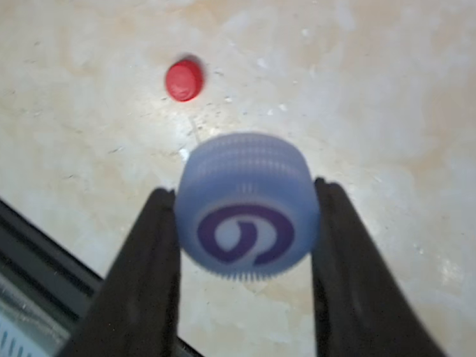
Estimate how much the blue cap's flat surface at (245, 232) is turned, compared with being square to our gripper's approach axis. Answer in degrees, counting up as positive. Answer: 9
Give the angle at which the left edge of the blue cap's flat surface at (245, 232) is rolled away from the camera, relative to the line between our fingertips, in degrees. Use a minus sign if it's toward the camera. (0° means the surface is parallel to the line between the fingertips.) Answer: 4
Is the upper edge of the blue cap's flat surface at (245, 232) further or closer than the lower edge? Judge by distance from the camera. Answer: Closer
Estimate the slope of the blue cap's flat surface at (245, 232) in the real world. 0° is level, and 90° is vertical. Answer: 25 degrees
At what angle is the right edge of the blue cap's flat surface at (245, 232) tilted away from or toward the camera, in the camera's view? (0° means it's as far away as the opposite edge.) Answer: 6 degrees toward
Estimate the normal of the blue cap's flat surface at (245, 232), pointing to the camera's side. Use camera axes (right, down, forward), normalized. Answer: [-0.09, 0.67, -0.74]
